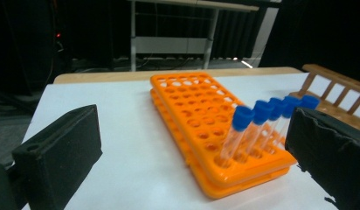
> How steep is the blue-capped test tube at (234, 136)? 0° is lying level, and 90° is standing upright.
82°
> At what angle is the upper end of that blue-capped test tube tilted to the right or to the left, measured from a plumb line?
right by 2°
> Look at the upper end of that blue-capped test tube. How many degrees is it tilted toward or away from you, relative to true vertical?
toward by 8°
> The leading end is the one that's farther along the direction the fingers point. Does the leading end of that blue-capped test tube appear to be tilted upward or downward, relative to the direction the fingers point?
down
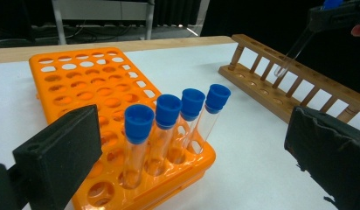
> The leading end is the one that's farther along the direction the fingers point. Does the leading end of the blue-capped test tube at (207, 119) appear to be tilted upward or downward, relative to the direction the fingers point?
down
